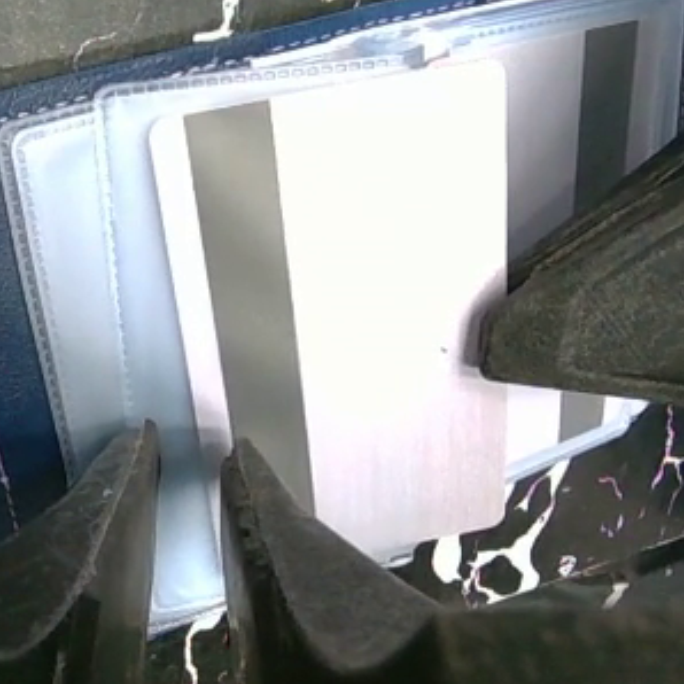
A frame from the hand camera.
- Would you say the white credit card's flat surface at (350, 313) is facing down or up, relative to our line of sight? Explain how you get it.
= Normal (right, down, forward): [0.39, 0.37, -0.84]
Result: down
